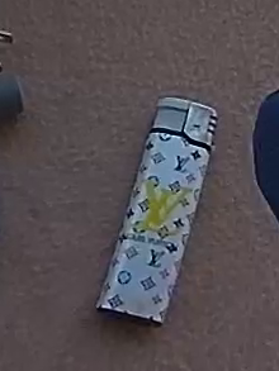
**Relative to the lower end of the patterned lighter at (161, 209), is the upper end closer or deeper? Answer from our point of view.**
deeper

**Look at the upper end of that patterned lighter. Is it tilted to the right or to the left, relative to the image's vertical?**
right

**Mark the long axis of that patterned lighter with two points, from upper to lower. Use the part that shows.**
(187, 98) and (131, 317)

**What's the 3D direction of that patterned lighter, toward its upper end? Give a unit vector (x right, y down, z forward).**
x=0.22, y=-0.91, z=0.35

